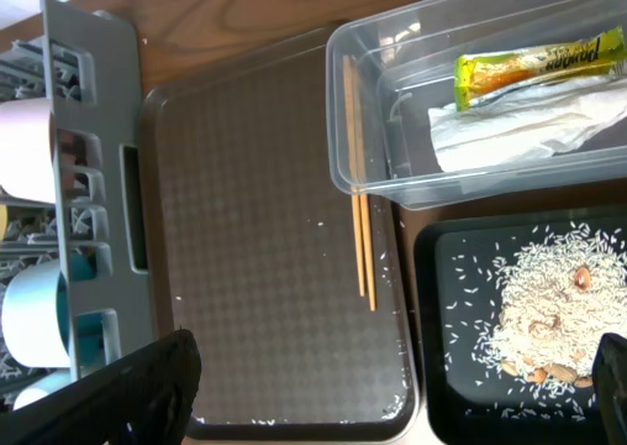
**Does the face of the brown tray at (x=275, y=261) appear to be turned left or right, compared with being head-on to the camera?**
left

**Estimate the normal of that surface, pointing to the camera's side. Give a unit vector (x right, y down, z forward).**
[-0.48, -0.03, -0.88]

